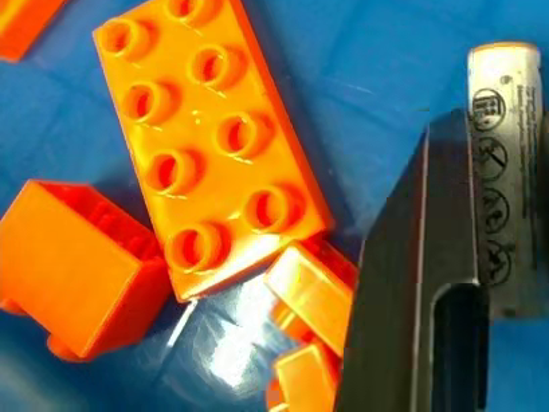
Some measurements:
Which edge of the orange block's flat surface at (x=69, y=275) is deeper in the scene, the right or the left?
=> Left
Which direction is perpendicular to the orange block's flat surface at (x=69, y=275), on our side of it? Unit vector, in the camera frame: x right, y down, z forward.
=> x=-0.41, y=-0.04, z=-0.91
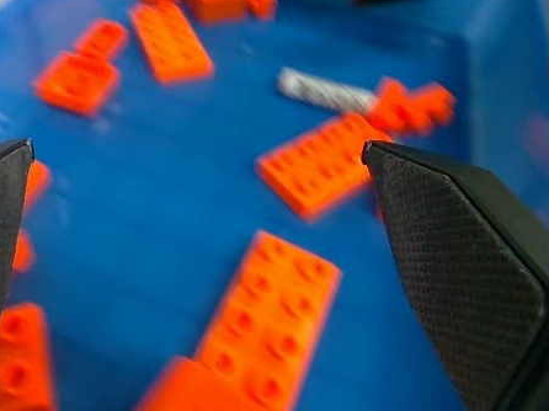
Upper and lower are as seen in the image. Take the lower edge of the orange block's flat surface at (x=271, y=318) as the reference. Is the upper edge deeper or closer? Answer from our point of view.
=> Deeper
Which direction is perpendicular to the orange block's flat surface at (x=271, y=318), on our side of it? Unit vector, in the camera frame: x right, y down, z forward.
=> x=0.18, y=-0.63, z=-0.76
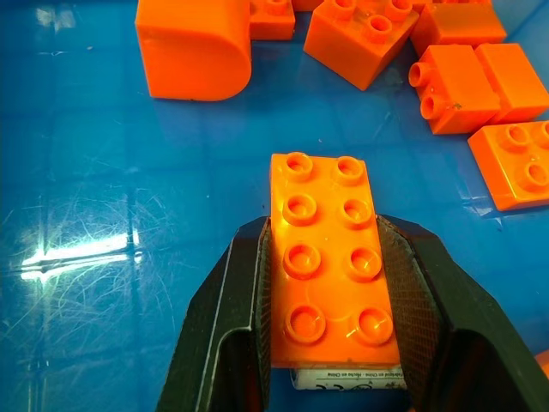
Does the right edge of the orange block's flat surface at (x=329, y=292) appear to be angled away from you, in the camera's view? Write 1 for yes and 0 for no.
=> 1
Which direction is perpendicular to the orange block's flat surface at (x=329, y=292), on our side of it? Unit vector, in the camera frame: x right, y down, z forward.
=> x=0.09, y=-0.52, z=-0.85
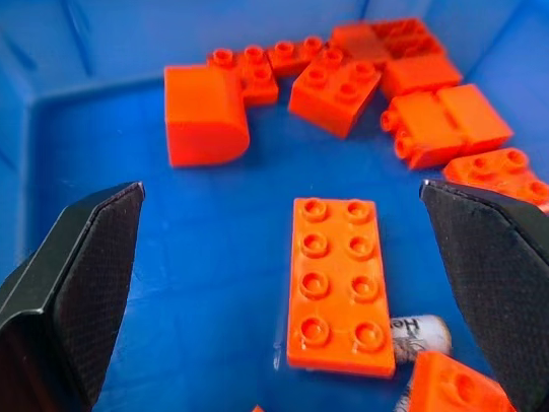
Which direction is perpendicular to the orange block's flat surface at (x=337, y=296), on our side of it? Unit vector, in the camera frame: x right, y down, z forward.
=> x=0.05, y=-0.53, z=-0.85
